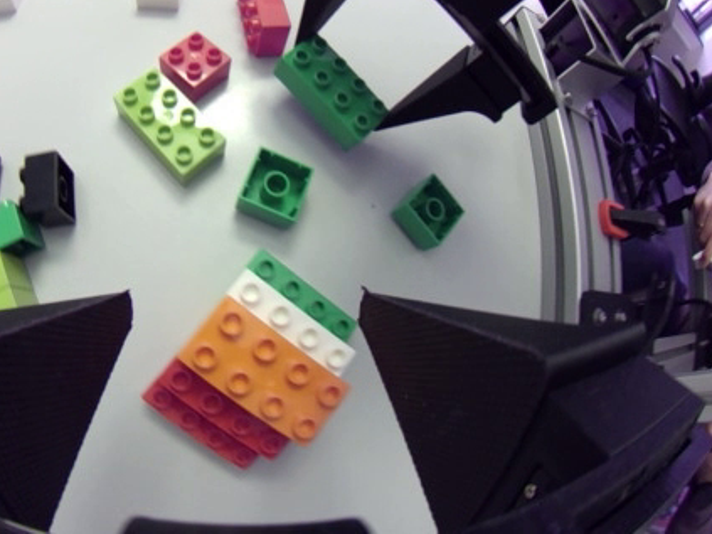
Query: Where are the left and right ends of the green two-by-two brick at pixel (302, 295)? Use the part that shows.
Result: (253, 256) and (351, 333)
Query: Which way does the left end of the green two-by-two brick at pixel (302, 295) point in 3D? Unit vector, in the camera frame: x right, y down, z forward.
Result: (-0.76, -0.61, -0.24)
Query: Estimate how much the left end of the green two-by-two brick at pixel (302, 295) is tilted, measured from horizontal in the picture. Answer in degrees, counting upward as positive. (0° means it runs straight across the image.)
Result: 38
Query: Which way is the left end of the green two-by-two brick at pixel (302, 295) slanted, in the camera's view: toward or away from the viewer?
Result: toward the viewer
